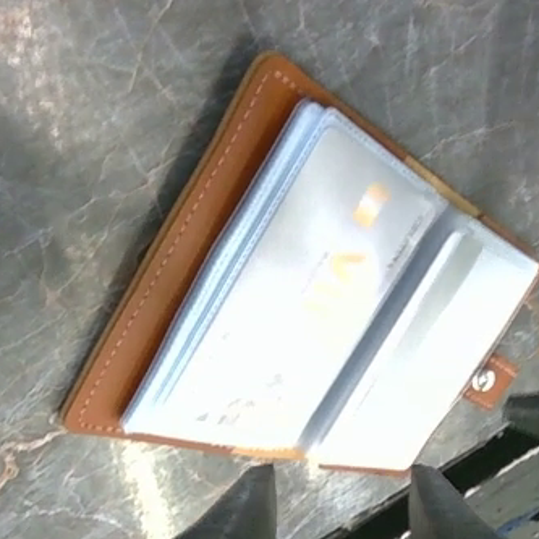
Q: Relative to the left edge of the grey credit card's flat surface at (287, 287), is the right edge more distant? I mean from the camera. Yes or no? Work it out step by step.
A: Normal (right, down, forward): (0.53, 0.44, -0.72)
Result: yes
